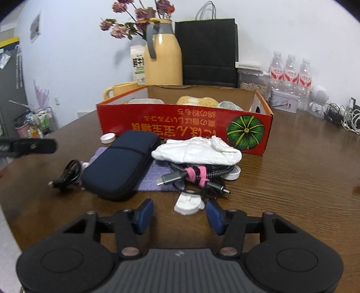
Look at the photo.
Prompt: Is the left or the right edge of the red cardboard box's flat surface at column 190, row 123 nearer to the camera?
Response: Right

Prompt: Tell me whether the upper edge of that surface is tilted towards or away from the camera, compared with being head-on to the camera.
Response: Towards

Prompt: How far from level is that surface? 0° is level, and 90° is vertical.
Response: 87°

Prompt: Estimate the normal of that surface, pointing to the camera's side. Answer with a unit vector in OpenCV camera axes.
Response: x=-0.30, y=0.51, z=-0.80

